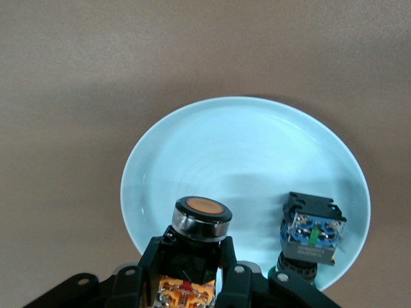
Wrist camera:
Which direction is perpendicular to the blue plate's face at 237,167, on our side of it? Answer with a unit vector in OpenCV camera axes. (-0.18, 0.37, -0.91)
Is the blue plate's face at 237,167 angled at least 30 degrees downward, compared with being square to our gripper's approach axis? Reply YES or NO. NO
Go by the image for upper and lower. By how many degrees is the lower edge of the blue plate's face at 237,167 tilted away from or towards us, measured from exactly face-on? Away from us by 25 degrees
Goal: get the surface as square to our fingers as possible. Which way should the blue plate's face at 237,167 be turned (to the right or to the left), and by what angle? Turn it to the right by 11 degrees
